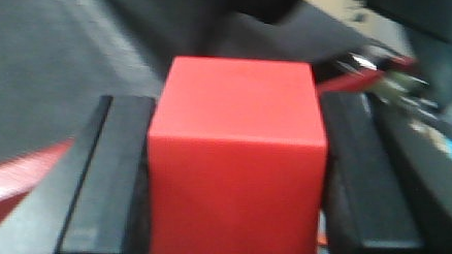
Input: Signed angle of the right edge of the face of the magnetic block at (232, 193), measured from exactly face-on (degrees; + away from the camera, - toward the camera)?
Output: -1
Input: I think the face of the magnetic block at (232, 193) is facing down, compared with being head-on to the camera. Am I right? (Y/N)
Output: Y
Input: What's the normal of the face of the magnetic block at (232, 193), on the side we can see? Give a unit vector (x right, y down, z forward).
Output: x=-0.02, y=0.47, z=-0.88
